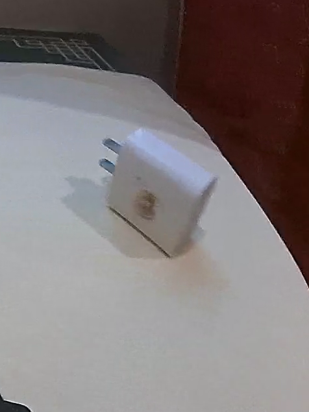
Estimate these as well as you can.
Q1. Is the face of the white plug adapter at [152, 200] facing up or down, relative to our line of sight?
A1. down

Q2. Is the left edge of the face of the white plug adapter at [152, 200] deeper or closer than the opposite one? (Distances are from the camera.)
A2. deeper

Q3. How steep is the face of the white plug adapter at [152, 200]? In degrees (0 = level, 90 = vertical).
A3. 89°

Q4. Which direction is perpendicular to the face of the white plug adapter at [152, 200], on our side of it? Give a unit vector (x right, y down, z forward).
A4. x=-0.45, y=0.41, z=-0.79

